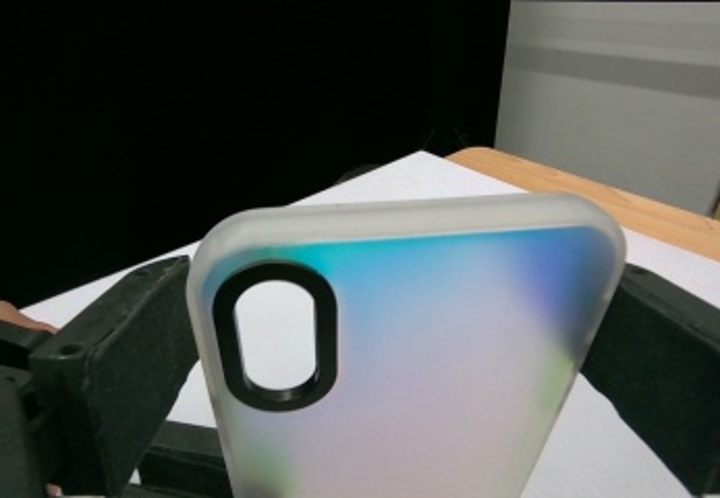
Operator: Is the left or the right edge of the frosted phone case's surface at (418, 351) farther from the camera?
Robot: Right.
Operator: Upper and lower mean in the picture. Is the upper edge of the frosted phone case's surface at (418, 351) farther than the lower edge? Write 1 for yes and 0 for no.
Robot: 0
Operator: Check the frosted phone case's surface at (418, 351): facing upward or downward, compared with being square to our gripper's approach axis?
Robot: Down.
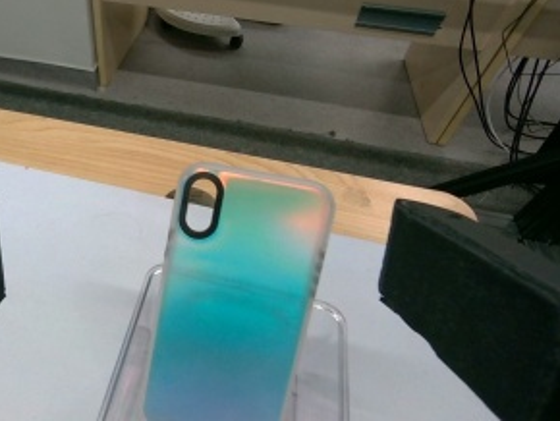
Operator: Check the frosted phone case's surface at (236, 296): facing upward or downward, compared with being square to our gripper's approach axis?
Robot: Up.
